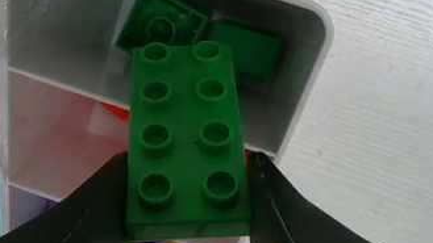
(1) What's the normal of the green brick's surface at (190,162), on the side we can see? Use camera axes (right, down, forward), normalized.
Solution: x=0.00, y=-0.64, z=-0.77
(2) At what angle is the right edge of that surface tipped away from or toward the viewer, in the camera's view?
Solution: toward by 3 degrees
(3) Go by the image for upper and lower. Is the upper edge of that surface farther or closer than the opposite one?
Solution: farther
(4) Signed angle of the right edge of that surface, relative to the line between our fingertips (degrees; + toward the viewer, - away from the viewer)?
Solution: 0
